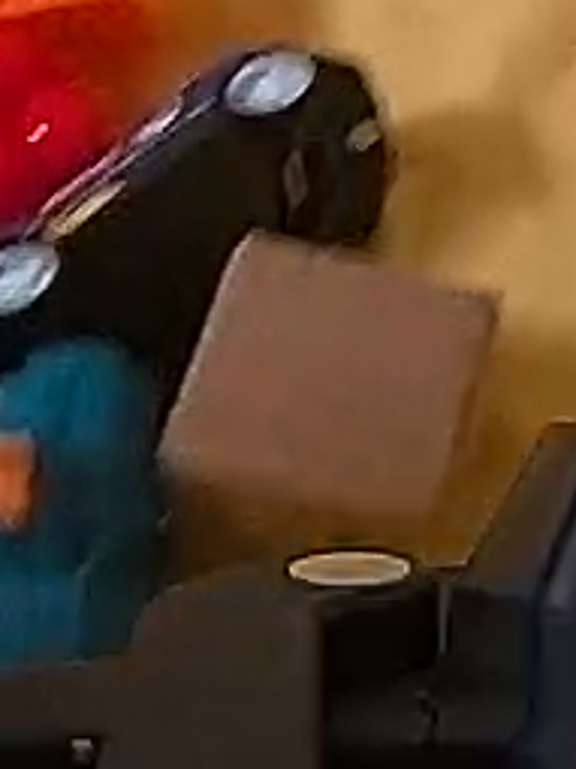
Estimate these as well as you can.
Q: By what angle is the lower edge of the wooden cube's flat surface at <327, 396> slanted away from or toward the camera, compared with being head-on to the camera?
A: 30° toward
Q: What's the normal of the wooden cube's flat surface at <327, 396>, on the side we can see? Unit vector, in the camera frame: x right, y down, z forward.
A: [0.00, -0.51, -0.86]
